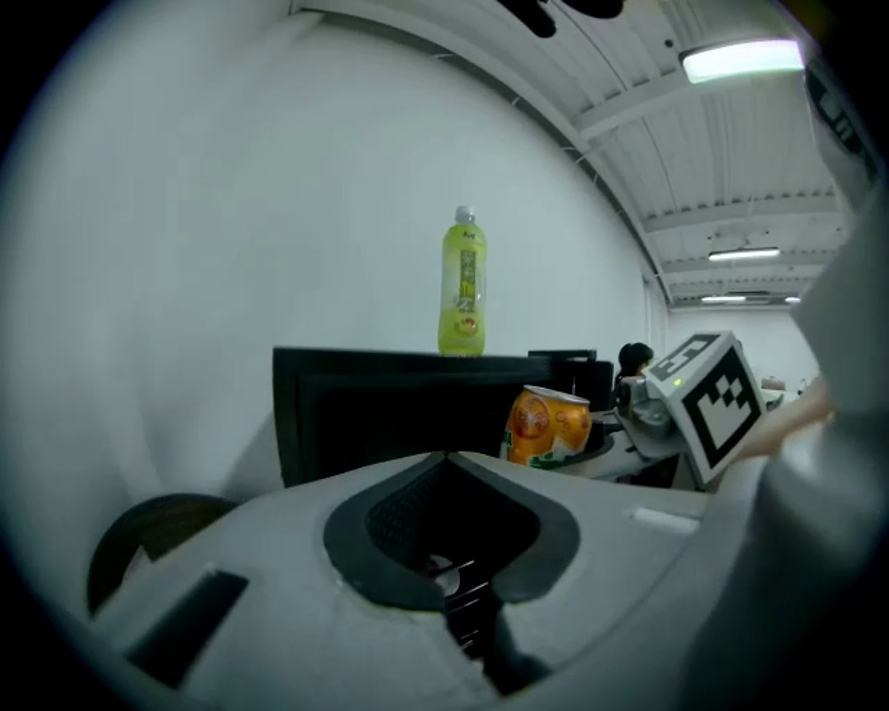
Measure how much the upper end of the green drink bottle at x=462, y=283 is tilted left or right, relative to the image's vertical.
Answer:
Right by 1 degree.
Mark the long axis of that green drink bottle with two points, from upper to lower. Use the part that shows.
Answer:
x=464, y=206 and x=460, y=355
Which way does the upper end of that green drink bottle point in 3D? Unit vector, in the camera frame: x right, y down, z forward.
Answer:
[0.04, -1.00, -0.02]
